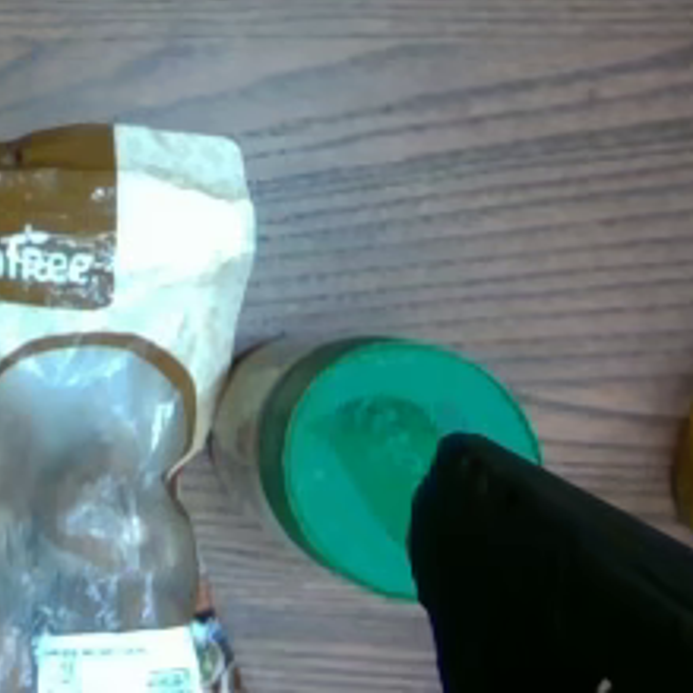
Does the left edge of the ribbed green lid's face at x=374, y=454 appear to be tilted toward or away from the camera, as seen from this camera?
Toward
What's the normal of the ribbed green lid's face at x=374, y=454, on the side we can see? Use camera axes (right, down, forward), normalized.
x=0.33, y=0.01, z=-0.94
